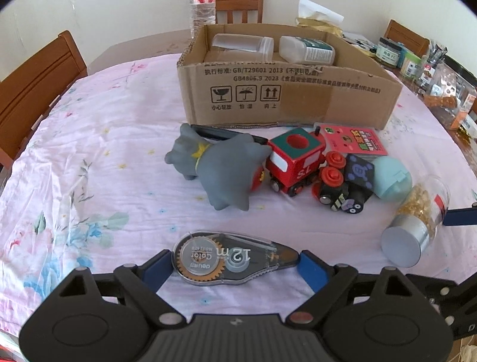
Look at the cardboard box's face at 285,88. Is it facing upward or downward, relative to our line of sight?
down
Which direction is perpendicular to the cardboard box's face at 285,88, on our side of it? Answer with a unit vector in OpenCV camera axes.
(0.07, 0.78, -0.62)
